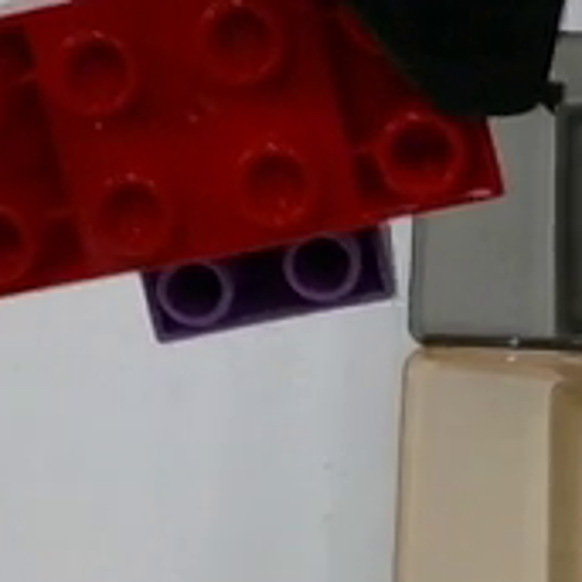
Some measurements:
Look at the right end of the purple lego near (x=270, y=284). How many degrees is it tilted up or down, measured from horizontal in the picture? up by 11°
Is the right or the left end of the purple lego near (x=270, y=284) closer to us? the right end
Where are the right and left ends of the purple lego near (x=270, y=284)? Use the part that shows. (x=392, y=259) and (x=147, y=308)
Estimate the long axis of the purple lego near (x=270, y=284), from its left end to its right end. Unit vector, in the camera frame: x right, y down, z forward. x=0.97, y=-0.19, z=-0.17
